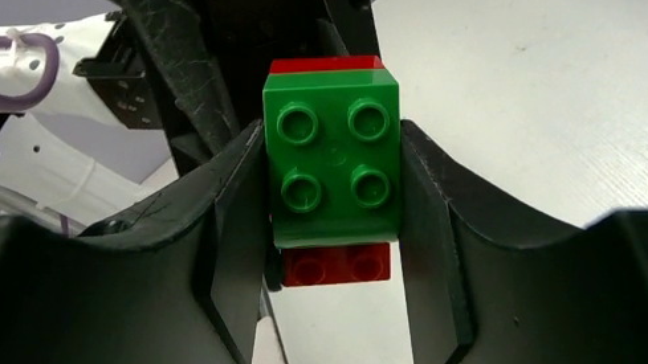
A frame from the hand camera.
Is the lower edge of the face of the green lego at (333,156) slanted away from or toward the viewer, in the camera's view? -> Away.
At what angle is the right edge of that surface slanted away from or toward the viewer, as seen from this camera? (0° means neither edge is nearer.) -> Away by 1 degree.
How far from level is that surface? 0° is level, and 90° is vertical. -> 59 degrees.
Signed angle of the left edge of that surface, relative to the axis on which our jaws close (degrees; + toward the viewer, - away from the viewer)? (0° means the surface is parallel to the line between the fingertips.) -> 2
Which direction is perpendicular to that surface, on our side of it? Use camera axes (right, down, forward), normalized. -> (0.01, 0.30, -0.95)
